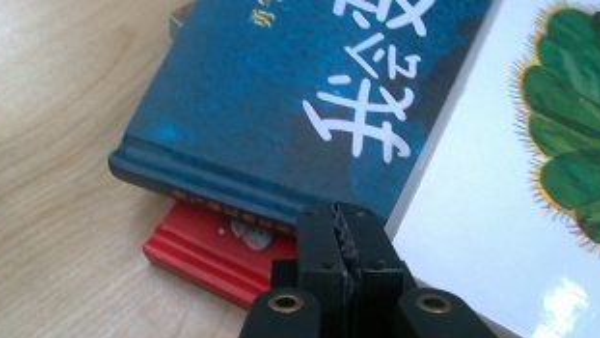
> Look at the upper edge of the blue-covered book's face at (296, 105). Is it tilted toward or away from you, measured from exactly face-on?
away
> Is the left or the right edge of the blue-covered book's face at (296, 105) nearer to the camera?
left
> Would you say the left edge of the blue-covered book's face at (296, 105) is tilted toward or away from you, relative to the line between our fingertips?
toward
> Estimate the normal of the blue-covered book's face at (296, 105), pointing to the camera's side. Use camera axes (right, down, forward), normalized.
[0.17, -0.52, -0.84]
